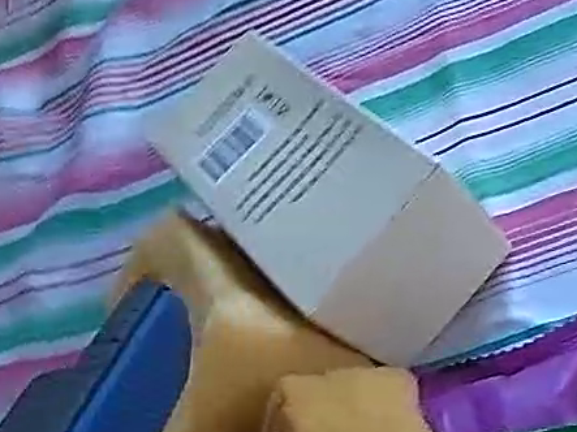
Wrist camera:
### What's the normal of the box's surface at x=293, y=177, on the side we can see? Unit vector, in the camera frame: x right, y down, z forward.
x=-0.52, y=-0.46, z=-0.72

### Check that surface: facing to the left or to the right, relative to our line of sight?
Left.

